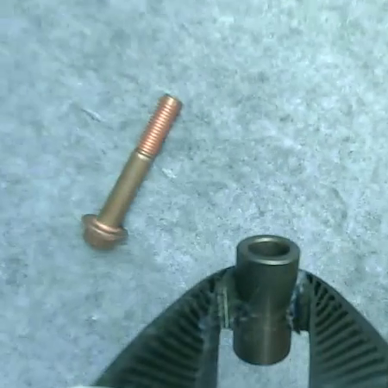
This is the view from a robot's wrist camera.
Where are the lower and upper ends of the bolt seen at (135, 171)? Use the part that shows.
(94, 247) and (175, 97)

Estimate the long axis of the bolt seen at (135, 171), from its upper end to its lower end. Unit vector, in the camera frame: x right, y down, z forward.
(-0.47, 0.87, 0.18)

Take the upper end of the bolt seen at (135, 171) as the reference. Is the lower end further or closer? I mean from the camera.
further

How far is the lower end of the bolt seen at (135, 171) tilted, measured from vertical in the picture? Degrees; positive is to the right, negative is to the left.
-28

